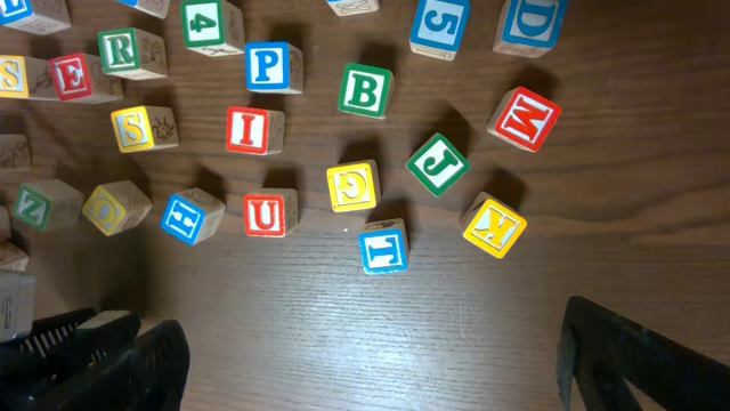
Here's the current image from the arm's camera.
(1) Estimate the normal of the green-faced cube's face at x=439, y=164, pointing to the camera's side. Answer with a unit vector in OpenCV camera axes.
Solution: [-0.17, 0.20, -0.97]
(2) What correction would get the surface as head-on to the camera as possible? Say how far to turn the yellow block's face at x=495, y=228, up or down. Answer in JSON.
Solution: {"turn": "up", "degrees": 15}
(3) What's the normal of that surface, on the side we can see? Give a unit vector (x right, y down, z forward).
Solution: [-0.16, 0.20, -0.97]
